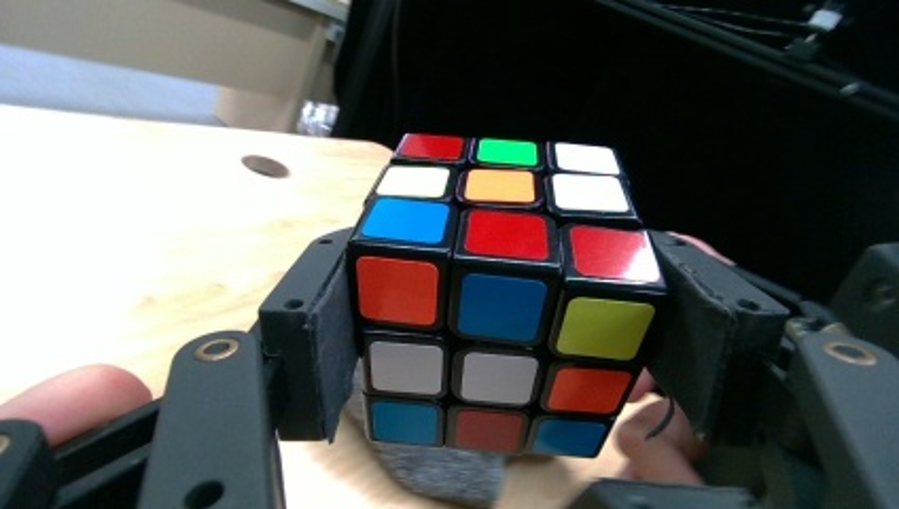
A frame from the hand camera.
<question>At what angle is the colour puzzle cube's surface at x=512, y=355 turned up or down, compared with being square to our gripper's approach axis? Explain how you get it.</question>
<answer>Normal (right, down, forward): (-0.15, 0.44, -0.89)
Fingers: (0.00, -0.32, 0.95)
Result: 8 degrees down</answer>
